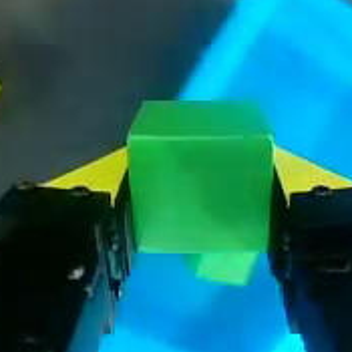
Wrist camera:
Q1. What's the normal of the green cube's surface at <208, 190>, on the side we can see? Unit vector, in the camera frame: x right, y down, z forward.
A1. x=-0.07, y=0.36, z=-0.93

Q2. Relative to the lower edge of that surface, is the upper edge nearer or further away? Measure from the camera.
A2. Nearer.

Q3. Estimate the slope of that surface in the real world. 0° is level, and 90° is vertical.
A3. 12°.

